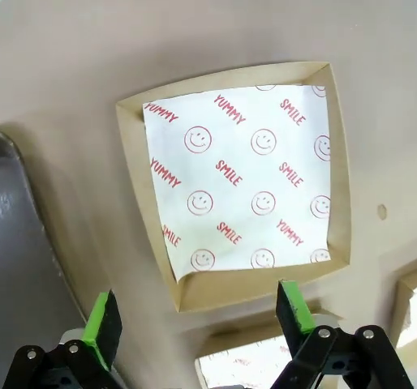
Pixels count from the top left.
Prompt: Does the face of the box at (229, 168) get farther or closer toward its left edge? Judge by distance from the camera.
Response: closer

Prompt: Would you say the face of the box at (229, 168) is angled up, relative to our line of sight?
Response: no

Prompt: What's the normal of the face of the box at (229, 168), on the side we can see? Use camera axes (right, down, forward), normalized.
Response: x=0.07, y=0.26, z=-0.96

